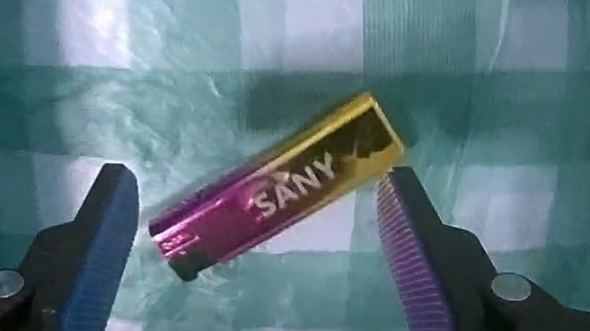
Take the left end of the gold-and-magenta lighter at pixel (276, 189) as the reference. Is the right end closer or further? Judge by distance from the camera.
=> closer
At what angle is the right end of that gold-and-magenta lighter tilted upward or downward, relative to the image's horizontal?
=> up by 30 degrees
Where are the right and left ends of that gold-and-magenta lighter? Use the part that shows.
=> (389, 120) and (161, 254)
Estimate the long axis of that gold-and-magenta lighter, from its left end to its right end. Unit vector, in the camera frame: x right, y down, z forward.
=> [0.84, -0.51, -0.16]
